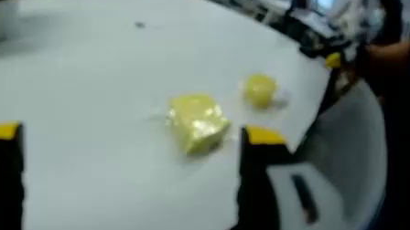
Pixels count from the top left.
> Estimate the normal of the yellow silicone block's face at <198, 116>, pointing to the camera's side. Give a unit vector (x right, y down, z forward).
[0.34, -0.62, -0.71]
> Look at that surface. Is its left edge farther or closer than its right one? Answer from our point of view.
closer
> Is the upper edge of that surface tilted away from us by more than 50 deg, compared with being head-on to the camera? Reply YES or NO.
NO
